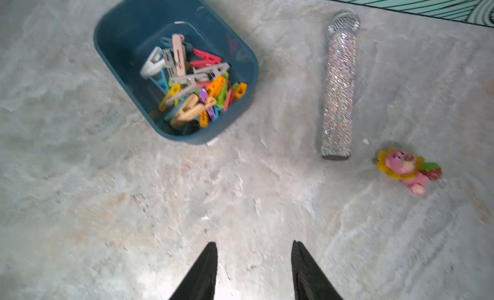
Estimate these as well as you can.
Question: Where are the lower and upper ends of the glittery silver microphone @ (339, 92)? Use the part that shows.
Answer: (334, 159) and (344, 9)

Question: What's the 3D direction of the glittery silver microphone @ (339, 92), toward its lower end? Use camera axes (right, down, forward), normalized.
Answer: (-0.16, 0.97, -0.19)

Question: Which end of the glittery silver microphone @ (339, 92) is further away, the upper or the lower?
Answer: The upper end.

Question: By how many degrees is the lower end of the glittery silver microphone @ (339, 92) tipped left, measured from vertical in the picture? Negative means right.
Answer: 4

